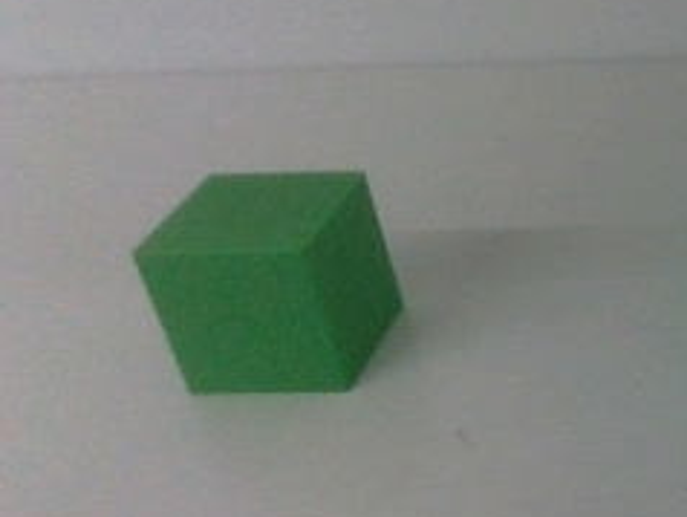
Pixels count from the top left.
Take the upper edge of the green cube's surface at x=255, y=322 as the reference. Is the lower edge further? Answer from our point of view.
yes

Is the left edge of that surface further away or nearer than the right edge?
further away

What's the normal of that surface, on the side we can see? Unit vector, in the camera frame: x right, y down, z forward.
(-0.35, 0.46, -0.82)

